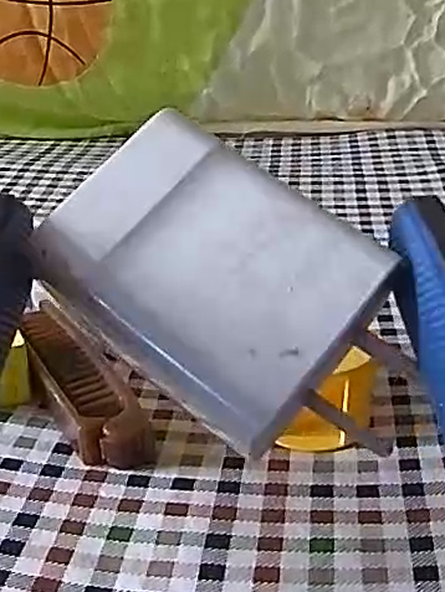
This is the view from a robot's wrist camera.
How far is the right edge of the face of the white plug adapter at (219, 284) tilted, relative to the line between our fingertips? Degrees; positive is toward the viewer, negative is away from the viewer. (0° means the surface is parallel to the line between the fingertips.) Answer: 4
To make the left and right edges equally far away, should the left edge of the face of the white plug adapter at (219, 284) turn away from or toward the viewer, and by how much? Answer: Turn it 3 deg toward the viewer
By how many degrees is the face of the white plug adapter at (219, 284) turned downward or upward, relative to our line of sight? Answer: 21 deg up
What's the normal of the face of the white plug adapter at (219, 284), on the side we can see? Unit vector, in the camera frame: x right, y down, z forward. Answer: [-0.05, -0.35, -0.94]
